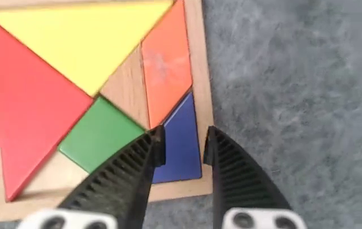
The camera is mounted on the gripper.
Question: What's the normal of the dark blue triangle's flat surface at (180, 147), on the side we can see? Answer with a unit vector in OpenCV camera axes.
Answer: (0.08, 0.06, -1.00)

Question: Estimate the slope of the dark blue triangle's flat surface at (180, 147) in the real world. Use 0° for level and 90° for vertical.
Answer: 1 deg.

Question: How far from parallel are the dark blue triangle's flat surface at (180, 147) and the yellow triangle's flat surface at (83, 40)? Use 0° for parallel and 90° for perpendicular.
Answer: 3 deg.

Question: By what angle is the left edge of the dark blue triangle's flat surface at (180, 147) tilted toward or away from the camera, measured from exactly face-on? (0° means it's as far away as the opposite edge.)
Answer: Toward by 4 deg.

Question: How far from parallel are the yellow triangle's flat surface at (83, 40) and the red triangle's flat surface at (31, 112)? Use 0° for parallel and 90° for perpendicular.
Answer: 3 deg.

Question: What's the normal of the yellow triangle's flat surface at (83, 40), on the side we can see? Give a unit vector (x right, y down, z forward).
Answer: (0.12, 0.06, -0.99)

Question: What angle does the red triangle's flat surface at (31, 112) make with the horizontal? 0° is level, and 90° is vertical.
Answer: 1 deg.

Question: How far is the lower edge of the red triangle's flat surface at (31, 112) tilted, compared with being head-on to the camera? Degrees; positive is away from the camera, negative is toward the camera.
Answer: 4

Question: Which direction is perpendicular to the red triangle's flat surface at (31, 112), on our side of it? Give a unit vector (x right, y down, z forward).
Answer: (0.09, 0.08, -0.99)

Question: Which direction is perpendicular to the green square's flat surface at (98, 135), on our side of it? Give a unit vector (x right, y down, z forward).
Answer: (0.11, 0.08, -0.99)

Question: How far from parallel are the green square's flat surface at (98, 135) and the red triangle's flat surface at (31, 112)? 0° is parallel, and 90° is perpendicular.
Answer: 1 deg.

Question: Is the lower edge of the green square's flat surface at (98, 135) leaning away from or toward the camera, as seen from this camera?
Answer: Away.

